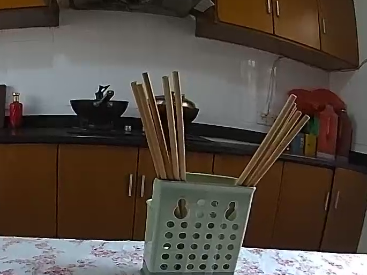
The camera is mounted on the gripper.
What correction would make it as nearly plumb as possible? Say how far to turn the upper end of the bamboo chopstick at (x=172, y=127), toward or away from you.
turn it away from me by 26°
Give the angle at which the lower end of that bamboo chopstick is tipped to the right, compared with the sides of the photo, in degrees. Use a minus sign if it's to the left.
6
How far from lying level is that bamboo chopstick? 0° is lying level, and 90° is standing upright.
62°
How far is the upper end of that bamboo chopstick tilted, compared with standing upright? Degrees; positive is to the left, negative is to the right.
10
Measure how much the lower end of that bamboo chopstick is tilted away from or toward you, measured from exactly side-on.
away from me by 26°
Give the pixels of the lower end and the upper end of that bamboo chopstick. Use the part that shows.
(x=176, y=180) and (x=165, y=76)
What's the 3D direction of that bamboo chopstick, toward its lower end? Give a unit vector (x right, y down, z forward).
x=0.05, y=0.89, z=0.46
